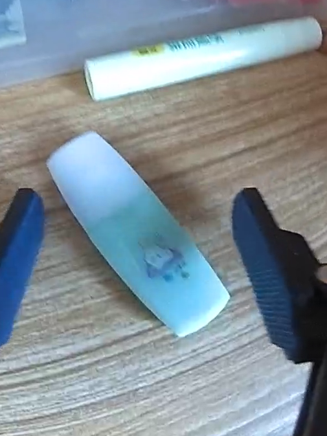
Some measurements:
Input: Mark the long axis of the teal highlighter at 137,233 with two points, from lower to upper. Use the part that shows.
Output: 207,323 and 70,140
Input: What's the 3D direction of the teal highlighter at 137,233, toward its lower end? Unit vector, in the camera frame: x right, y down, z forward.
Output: (0.60, 0.79, -0.10)
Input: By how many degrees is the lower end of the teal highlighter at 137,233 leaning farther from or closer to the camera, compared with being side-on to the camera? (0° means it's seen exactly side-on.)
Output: 6 deg closer
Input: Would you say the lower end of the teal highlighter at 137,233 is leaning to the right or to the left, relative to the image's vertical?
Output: Right
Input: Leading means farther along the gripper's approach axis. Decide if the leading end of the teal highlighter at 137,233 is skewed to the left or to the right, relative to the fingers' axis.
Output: Left
